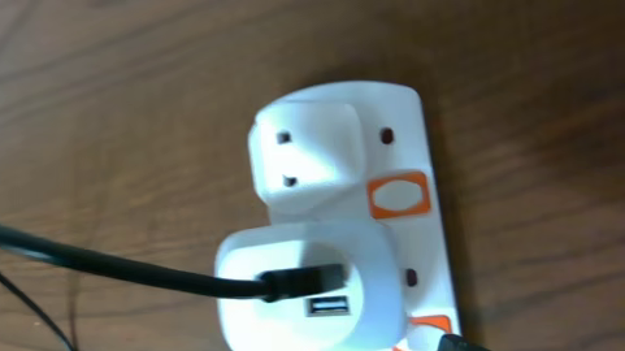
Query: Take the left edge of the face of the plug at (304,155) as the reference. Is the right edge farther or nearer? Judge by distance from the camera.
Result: Nearer.
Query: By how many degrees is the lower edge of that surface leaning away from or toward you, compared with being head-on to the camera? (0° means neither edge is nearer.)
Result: Toward by 10 degrees.
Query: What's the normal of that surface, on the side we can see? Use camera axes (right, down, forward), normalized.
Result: x=-0.30, y=-0.13, z=-0.95
